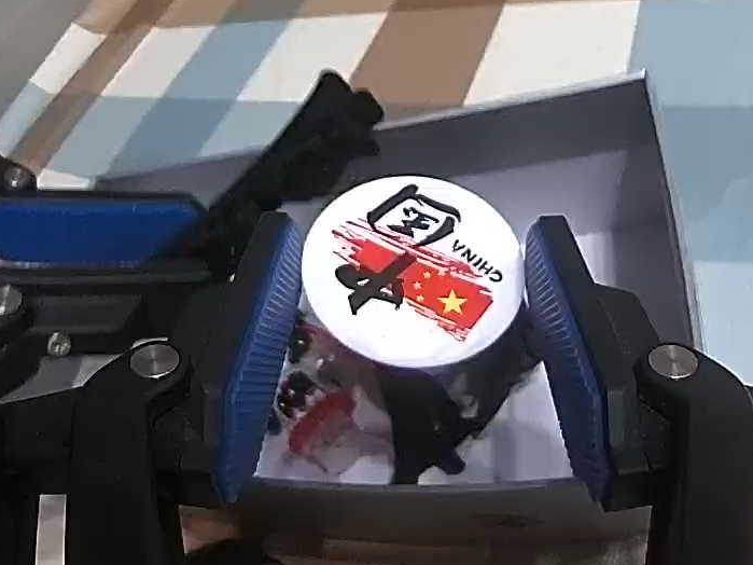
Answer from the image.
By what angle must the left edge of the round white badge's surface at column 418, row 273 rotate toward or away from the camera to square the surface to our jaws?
Turn it 2 degrees away from the camera

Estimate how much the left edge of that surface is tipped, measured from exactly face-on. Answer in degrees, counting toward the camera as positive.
3

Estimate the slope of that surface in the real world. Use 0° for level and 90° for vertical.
24 degrees

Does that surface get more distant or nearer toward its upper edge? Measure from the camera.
More distant

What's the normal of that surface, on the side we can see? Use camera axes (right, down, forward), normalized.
[0.00, -0.43, -0.90]

